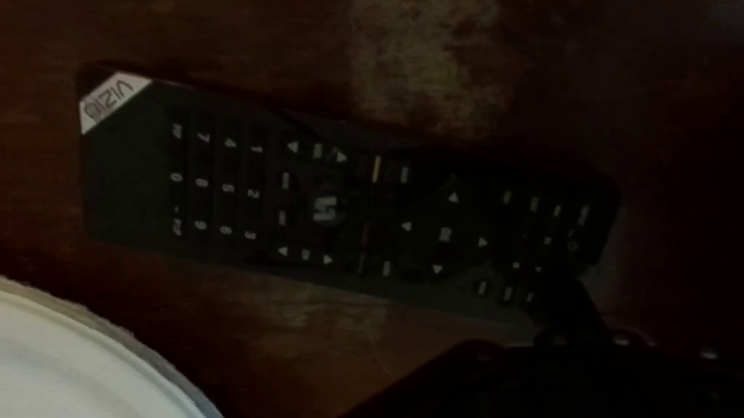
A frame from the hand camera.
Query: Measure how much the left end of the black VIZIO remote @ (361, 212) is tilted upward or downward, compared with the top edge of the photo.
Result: Upward by 13 degrees.
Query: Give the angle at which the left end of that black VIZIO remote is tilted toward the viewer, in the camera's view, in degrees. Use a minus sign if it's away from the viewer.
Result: -6
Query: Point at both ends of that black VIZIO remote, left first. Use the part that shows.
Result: (64, 144) and (603, 268)
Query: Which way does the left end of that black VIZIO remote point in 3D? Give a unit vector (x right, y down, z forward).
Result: x=-0.97, y=-0.22, z=0.07
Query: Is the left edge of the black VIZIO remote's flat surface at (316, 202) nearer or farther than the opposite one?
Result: Farther.
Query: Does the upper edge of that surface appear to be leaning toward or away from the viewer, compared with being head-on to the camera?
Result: Toward the viewer.
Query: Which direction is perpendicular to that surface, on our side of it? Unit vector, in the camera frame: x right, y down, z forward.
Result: x=-0.15, y=0.39, z=-0.91
